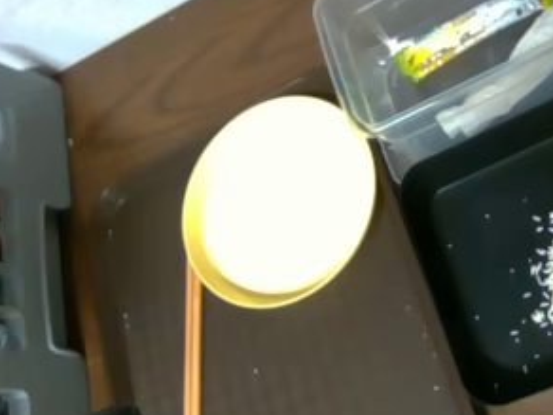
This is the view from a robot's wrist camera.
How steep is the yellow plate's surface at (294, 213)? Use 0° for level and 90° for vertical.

1 degree.

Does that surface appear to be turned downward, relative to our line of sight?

Nope.

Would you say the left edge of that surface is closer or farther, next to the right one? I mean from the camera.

Farther.

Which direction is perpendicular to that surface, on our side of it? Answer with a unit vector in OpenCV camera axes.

[-0.54, -0.26, -0.80]

